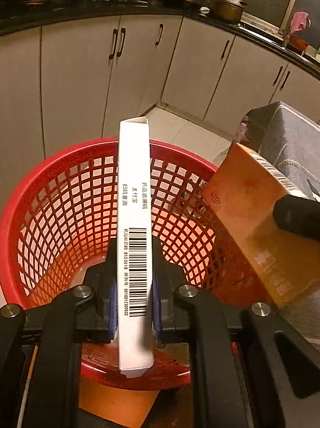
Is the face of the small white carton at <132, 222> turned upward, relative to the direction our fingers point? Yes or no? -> yes
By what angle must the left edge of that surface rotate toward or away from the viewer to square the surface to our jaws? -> turn it 7 degrees away from the viewer
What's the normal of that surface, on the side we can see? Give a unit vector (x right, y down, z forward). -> x=0.23, y=-0.19, z=-0.95
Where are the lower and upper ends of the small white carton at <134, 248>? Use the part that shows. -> <135, 377> and <133, 117>
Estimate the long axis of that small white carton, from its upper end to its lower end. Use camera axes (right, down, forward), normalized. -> x=0.03, y=0.98, z=-0.19
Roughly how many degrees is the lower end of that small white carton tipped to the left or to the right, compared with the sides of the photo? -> 0 degrees
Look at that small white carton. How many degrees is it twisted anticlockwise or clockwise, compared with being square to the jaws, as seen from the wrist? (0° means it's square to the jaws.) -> 1 degree anticlockwise
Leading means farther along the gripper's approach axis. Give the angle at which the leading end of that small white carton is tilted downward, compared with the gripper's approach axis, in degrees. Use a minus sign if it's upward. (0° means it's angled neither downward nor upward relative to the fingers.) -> -56
